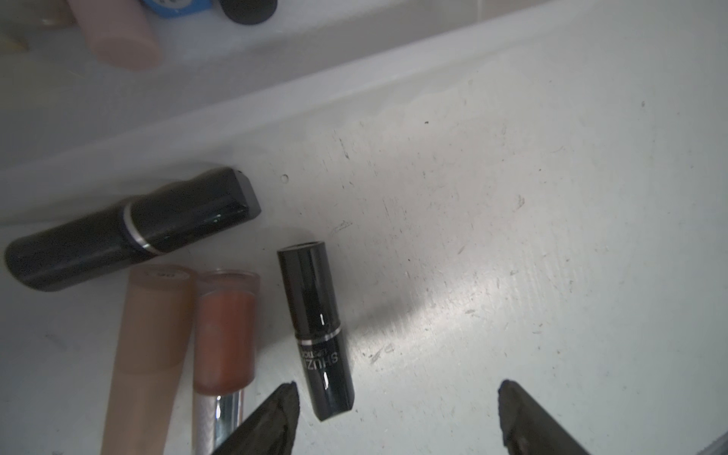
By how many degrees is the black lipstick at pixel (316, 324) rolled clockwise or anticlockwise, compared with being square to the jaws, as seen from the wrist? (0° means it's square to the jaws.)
anticlockwise by 10 deg
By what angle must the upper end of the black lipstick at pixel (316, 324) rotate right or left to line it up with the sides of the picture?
turn it right by 13 deg
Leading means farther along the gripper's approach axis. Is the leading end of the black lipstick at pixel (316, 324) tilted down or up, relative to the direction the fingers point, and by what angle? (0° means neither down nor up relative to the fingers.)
up by 73 deg
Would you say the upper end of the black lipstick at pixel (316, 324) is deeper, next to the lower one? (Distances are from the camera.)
no
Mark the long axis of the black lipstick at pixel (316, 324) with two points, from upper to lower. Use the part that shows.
(299, 244) and (337, 415)
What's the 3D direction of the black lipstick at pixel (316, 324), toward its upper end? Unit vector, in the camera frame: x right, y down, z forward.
(-0.18, -0.98, -0.10)
